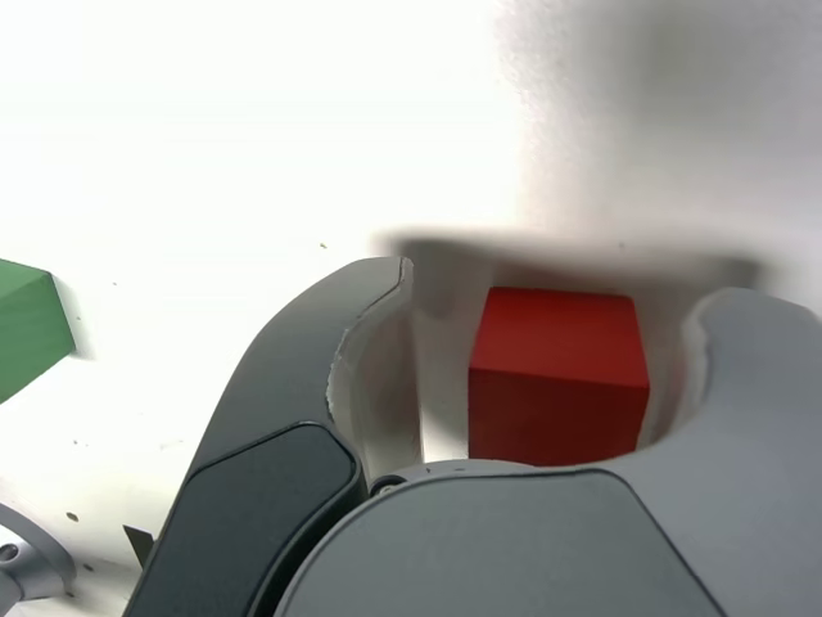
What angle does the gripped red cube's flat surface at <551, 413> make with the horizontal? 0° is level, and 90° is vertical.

5°

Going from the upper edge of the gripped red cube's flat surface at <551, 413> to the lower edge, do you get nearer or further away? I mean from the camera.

further away

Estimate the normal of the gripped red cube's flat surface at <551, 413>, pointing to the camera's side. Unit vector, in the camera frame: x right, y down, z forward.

x=-0.22, y=0.47, z=-0.86

